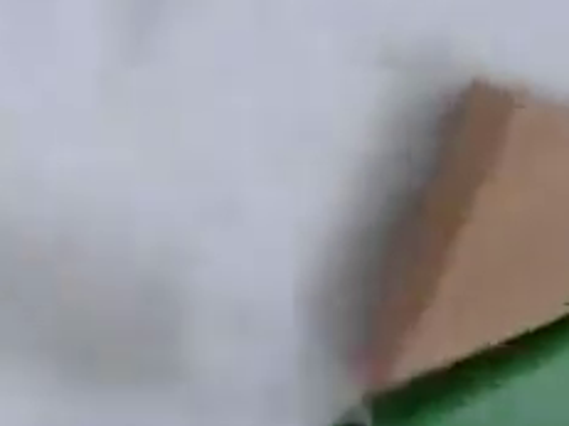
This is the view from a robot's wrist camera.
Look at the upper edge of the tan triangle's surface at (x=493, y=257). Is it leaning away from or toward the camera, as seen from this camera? Toward
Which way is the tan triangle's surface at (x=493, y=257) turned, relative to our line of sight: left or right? Right
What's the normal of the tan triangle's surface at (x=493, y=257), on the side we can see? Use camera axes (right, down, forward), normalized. [0.33, 0.33, -0.88]
